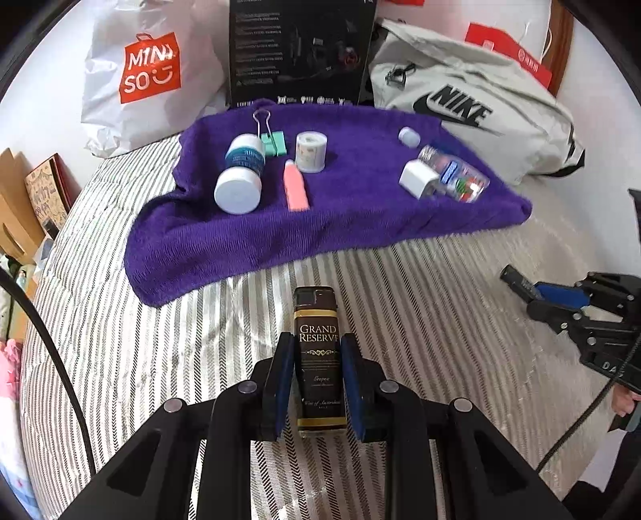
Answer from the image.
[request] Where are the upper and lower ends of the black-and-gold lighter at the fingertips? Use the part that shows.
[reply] (315, 286) and (322, 431)
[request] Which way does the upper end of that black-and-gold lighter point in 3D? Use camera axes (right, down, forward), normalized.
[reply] x=-0.05, y=-0.81, z=0.58
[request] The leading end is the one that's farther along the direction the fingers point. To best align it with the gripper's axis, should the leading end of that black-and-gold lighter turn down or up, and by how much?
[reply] Turn it down by 43°
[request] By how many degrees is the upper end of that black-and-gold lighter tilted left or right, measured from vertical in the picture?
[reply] Left by 3°
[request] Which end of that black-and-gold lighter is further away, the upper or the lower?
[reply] Upper
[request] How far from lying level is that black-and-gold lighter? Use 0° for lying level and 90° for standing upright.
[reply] 1°
